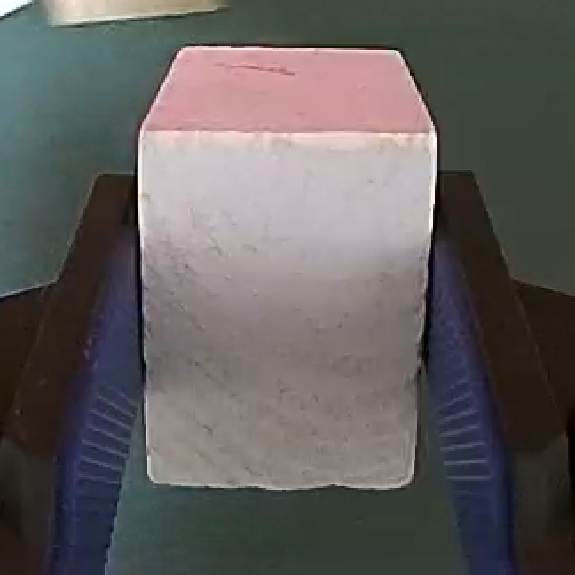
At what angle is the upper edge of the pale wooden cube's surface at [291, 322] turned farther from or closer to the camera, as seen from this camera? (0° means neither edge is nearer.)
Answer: Closer to the camera by 30°.
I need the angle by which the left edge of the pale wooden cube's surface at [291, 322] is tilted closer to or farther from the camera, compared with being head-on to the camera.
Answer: Farther from the camera by 5°.
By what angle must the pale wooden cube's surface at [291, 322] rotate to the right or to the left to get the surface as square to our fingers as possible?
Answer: Turn it to the right by 5°.
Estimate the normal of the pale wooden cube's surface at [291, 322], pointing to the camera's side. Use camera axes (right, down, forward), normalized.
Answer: (-0.08, 0.48, -0.88)
